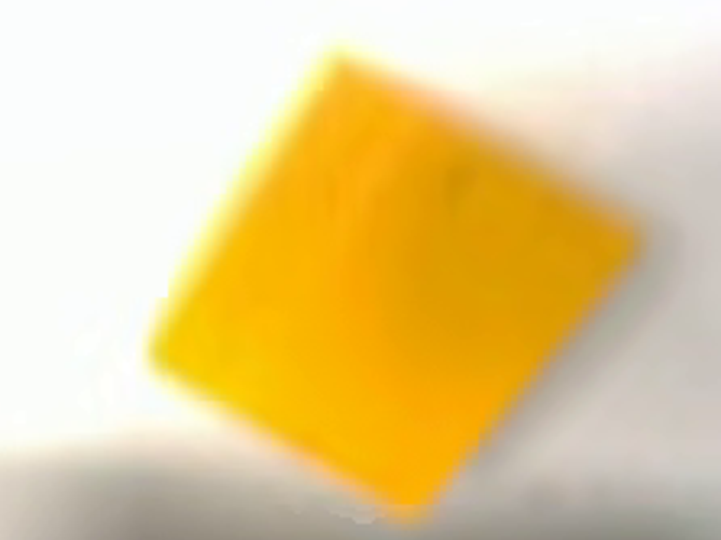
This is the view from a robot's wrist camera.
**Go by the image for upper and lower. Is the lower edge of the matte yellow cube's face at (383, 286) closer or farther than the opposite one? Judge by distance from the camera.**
farther

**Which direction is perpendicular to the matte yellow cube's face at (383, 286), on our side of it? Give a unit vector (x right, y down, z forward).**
x=0.09, y=0.17, z=-0.98

